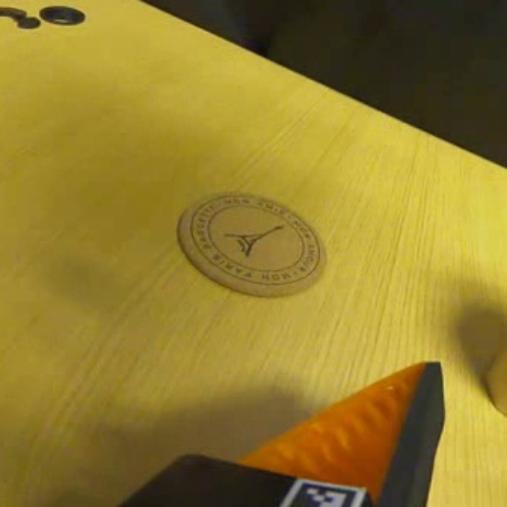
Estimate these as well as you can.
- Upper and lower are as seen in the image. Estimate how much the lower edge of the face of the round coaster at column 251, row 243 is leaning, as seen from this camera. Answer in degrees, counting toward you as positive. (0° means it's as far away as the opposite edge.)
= 44
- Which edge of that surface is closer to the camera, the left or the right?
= Left.
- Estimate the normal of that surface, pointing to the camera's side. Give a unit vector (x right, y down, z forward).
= x=0.23, y=-0.66, z=-0.72
